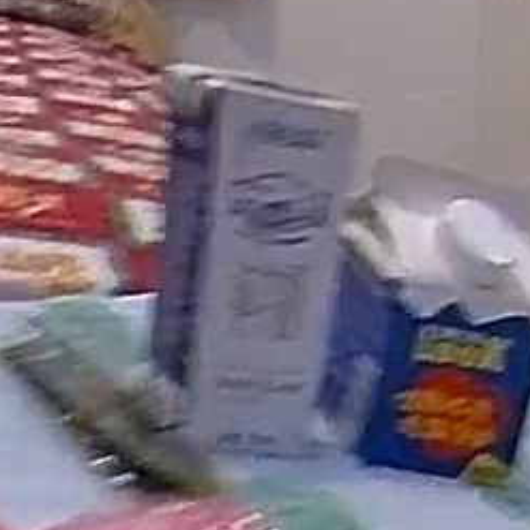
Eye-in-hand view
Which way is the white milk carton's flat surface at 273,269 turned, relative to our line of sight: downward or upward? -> downward
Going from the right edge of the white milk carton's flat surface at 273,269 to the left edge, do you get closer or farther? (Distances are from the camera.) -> closer
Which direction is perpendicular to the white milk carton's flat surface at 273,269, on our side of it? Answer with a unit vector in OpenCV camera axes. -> x=0.46, y=0.25, z=-0.85
